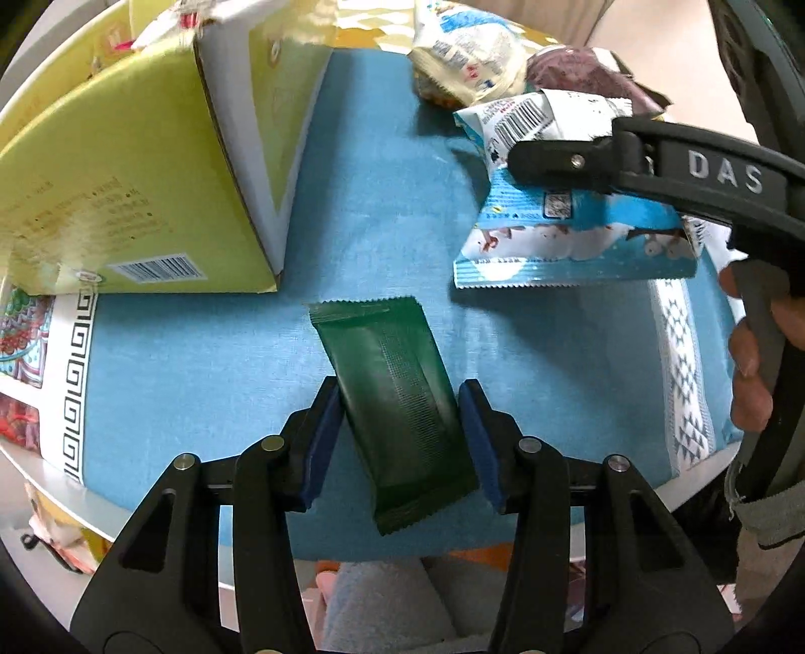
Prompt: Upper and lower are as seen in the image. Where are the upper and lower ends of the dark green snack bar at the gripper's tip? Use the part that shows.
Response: x=361, y=289 and x=441, y=517

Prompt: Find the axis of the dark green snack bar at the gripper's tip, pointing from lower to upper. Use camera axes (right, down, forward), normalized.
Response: x=-0.32, y=-0.94, z=0.14

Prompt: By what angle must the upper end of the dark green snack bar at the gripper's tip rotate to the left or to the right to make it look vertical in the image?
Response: turn it right by 19 degrees

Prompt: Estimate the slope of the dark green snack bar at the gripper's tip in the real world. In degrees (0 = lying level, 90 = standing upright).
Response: 4 degrees

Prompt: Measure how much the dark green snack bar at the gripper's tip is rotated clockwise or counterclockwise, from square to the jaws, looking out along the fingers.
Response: CCW by 21 degrees

